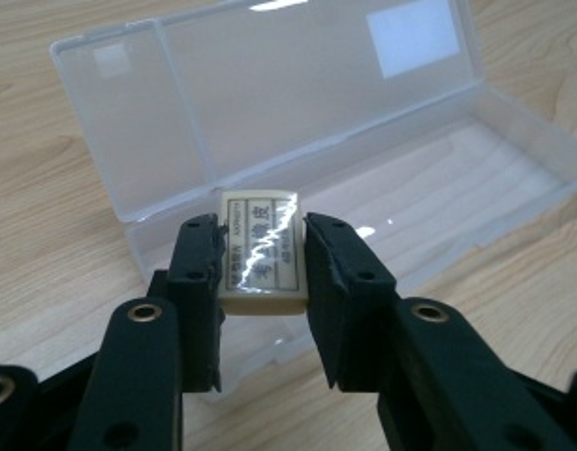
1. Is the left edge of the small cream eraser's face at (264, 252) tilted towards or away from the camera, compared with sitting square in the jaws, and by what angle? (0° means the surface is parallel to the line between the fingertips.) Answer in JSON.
{"direction": "none", "degrees": 0}
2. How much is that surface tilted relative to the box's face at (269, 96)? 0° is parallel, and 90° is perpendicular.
45°
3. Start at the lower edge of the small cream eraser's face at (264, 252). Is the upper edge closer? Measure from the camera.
no
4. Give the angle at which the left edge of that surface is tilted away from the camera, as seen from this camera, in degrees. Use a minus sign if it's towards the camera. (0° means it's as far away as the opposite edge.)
-6
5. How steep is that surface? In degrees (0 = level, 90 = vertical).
3°
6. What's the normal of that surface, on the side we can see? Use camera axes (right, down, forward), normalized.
x=0.14, y=-0.55, z=-0.82
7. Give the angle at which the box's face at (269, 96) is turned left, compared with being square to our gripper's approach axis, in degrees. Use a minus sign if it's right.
-22
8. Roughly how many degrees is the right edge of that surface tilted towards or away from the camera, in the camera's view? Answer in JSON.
{"direction": "away", "degrees": 29}
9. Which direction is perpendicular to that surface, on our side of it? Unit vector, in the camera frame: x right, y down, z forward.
x=0.52, y=0.11, z=-0.85
